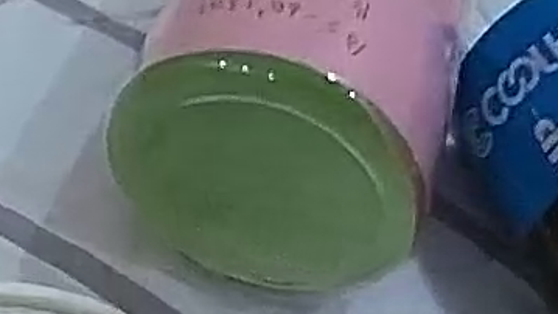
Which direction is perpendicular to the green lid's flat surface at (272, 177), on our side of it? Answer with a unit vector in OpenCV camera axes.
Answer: (-0.26, 0.65, -0.71)
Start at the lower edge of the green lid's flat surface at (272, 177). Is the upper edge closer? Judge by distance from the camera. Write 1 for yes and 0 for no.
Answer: 1
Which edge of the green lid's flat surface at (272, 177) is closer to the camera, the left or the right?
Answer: right
